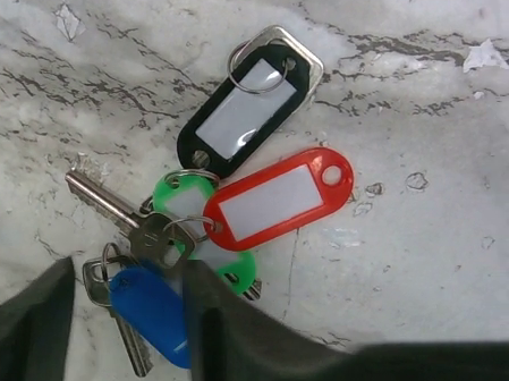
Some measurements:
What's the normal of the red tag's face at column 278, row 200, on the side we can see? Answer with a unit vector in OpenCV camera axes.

[0.11, 0.20, -0.97]

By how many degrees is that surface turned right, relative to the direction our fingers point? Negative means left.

-10

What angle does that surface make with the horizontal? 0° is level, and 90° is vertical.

8 degrees

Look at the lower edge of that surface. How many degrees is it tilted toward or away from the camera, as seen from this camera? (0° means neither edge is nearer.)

Away by 13 degrees

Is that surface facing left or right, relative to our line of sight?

Right

